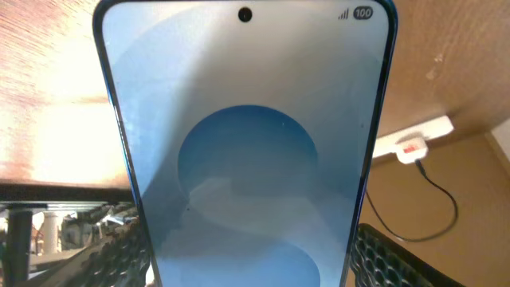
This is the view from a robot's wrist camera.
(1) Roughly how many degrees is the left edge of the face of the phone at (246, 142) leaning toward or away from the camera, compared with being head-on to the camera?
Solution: away from the camera by 2 degrees
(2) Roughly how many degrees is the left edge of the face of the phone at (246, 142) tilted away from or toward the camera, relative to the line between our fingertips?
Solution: 0 degrees
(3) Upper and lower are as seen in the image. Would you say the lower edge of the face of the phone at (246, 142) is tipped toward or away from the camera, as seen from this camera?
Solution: away from the camera
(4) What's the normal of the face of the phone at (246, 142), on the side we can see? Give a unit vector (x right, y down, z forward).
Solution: x=0.00, y=0.39, z=-0.92
